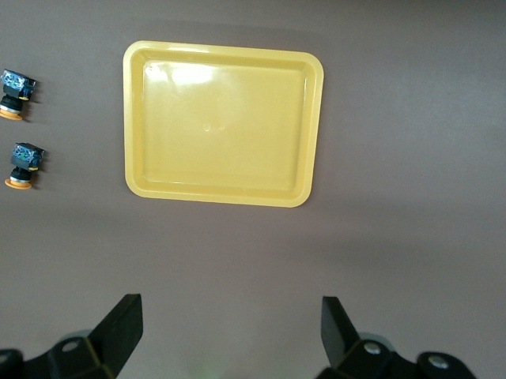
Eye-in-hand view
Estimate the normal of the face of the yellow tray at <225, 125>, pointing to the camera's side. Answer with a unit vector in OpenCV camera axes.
(-0.01, 0.22, -0.98)
